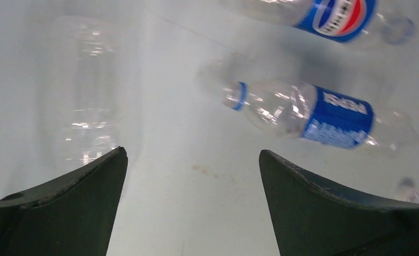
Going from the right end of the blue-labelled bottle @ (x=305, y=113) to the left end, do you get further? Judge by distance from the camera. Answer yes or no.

no

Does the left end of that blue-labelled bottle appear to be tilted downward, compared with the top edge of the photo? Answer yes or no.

no

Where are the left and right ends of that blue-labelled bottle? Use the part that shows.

(x=222, y=92) and (x=418, y=141)

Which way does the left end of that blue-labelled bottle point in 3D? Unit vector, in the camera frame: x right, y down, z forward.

[-0.96, -0.22, -0.17]

